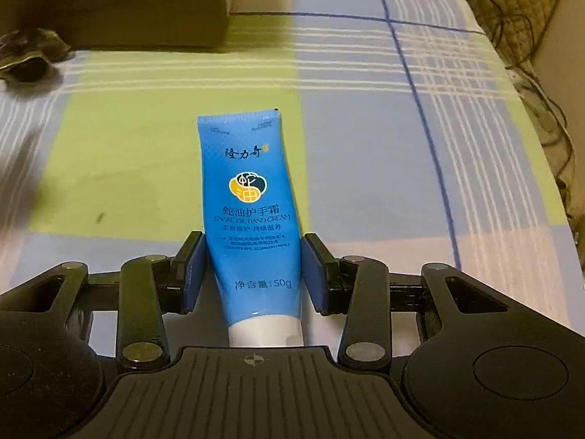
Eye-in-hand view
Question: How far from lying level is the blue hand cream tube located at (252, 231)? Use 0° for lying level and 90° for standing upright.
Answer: 4 deg

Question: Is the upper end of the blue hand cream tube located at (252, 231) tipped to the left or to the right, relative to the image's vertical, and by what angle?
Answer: Left by 7 deg

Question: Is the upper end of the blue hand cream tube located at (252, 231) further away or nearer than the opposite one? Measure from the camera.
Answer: Further away

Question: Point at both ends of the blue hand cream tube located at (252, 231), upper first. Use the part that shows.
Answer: (237, 112) and (267, 349)

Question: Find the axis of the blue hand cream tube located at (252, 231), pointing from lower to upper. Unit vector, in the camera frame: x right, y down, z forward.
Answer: (-0.16, -0.89, 0.43)

